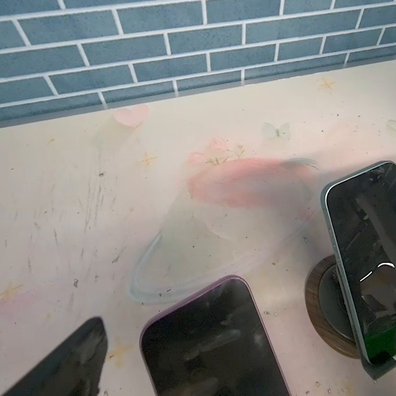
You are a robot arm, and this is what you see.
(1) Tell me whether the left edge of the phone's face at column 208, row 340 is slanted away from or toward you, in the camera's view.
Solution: Toward me
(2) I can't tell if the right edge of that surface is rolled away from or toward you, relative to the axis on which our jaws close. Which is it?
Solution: Away from me
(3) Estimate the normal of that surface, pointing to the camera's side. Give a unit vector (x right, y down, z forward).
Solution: x=0.12, y=-0.08, z=-0.99
